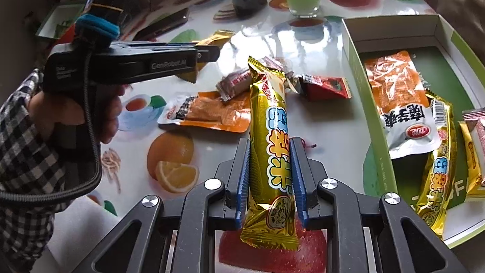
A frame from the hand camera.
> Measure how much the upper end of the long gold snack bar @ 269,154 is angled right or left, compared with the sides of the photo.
0°.
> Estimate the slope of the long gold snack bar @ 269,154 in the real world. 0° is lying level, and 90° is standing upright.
1°.
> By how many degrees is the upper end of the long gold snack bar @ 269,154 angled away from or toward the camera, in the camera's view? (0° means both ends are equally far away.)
29° away from the camera.
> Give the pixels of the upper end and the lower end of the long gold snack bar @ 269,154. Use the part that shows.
269,56 and 270,250
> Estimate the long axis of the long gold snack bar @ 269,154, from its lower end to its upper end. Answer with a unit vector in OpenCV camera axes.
(0.07, -0.88, 0.46)
